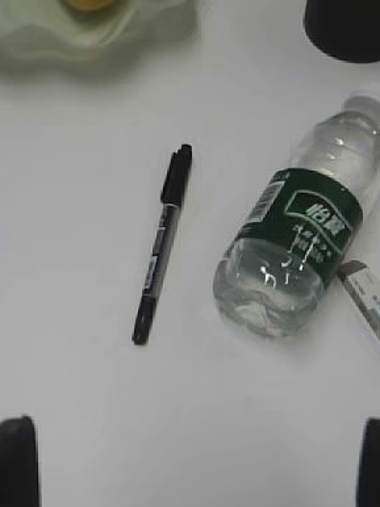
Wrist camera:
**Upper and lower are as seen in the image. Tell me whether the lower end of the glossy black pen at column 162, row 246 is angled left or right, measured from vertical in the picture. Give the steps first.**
Ends: lower column 139, row 345; upper column 185, row 144
Result: Left.

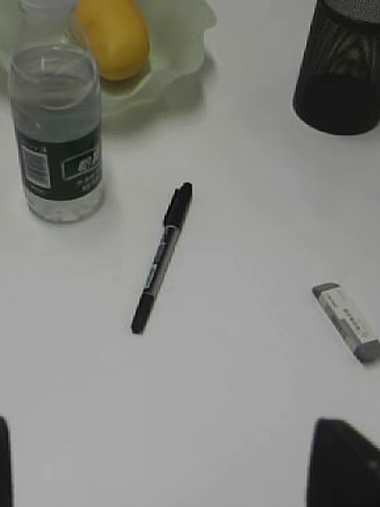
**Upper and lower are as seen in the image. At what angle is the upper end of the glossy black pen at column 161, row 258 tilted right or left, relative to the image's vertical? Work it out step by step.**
Ends: upper column 187, row 182; lower column 136, row 333
Result: Right by 19 degrees.

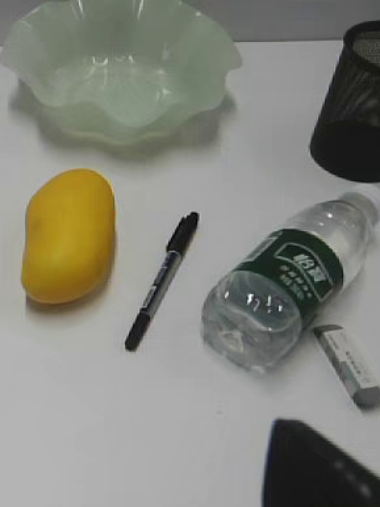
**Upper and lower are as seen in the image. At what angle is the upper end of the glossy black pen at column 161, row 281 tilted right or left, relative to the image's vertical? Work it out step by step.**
Ends: upper column 195, row 212; lower column 128, row 350
Result: Right by 26 degrees.

